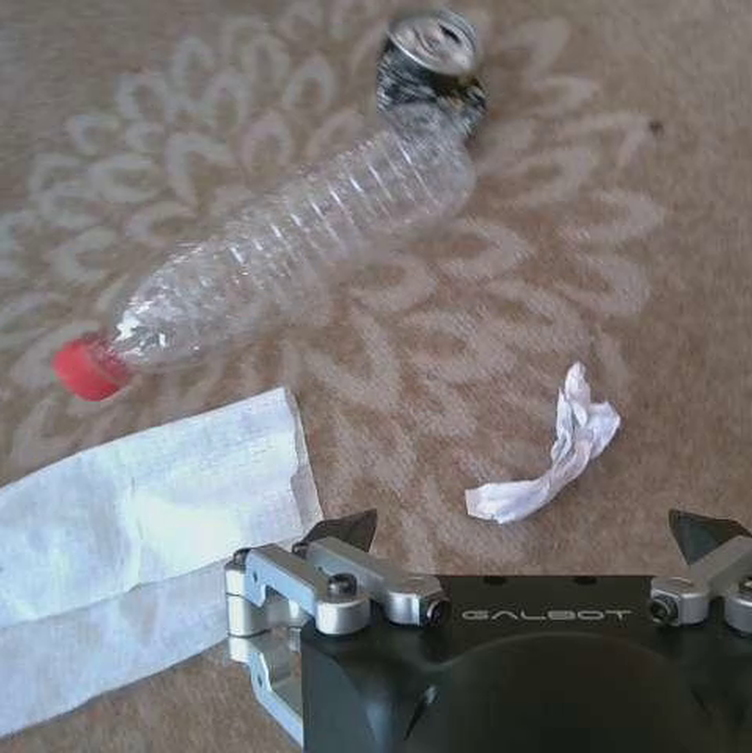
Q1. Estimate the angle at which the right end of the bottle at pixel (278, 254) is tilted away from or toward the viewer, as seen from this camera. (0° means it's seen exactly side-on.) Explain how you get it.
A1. Ends: right (466, 135); left (69, 388)
Axis, left to right (right, down, forward): [0.82, -0.56, -0.06]
Result: toward by 4 deg

